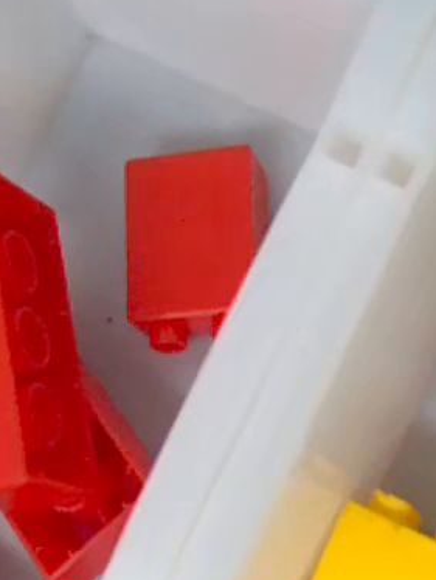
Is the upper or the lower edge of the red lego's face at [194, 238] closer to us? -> the lower edge
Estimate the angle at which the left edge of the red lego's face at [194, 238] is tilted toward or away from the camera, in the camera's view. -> away from the camera by 20 deg
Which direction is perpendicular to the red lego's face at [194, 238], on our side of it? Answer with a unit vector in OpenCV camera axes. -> (-0.31, -0.29, -0.91)
